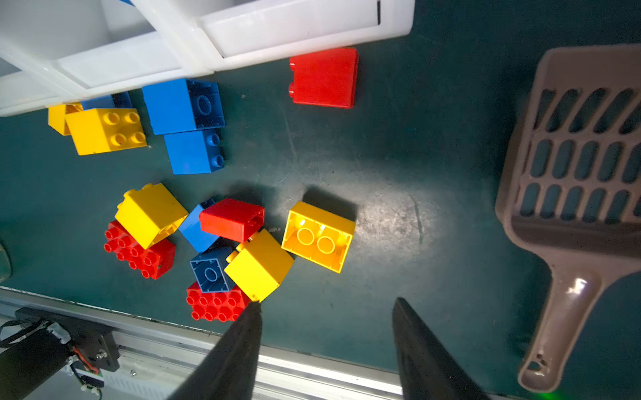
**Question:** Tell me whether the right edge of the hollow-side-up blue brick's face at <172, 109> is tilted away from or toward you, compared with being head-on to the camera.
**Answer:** Toward

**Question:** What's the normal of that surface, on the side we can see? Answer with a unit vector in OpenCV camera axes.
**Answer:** x=-0.28, y=0.33, z=-0.90

